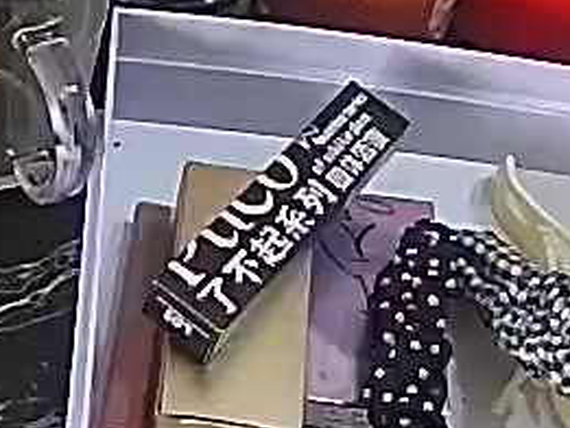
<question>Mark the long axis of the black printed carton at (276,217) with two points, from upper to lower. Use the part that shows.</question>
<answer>(386,100) and (164,332)</answer>
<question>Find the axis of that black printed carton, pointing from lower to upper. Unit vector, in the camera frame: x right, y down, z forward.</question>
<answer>[0.54, -0.55, 0.64]</answer>
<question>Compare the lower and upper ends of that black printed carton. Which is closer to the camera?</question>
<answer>lower</answer>
